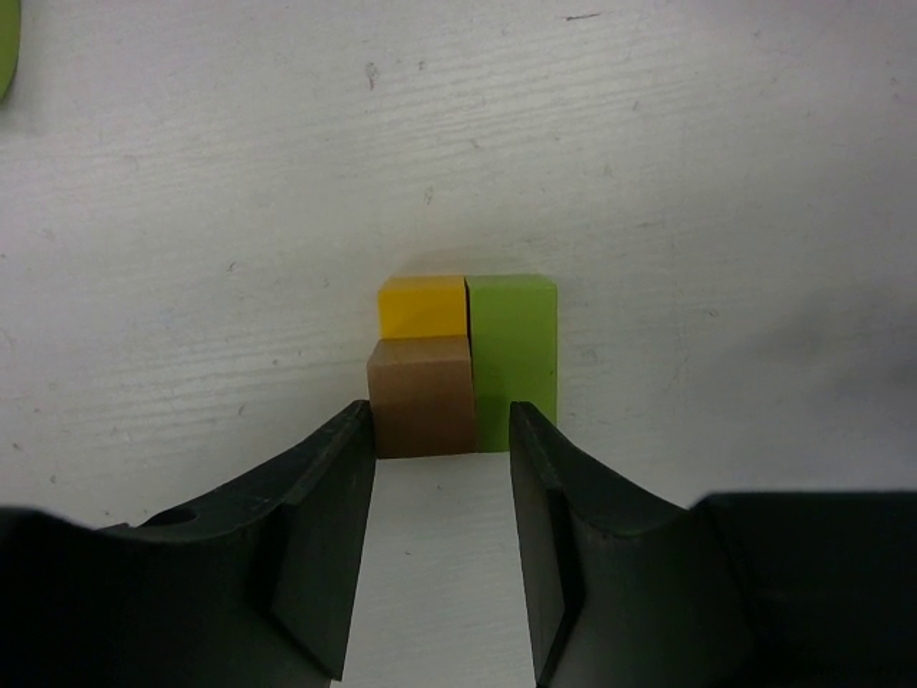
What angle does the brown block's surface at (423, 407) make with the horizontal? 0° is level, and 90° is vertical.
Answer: 2°
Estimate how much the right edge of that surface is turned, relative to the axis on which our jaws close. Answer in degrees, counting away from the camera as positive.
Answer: 0
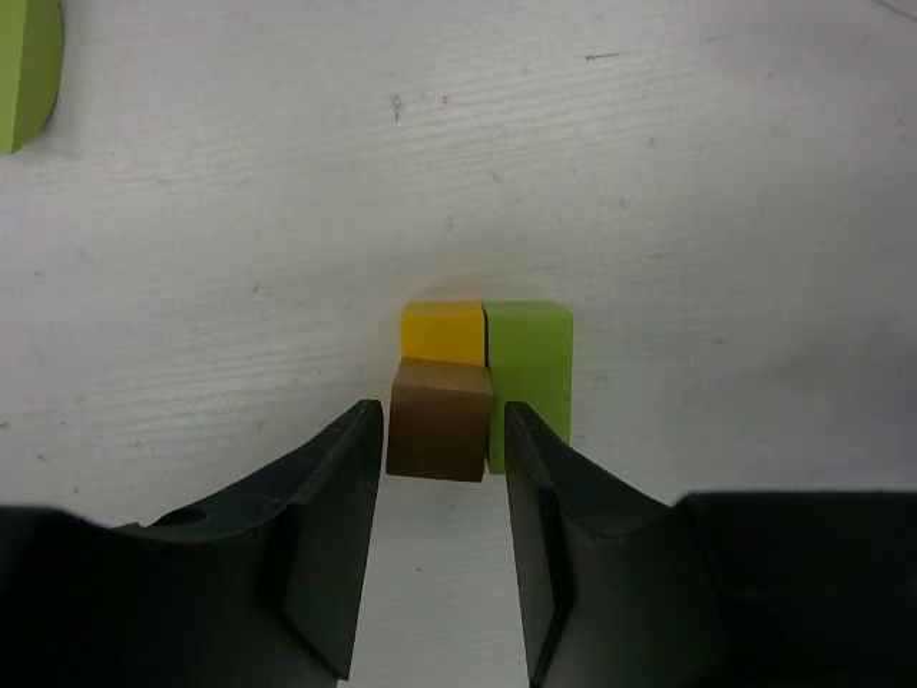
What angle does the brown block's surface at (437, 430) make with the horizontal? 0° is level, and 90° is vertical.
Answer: 4°
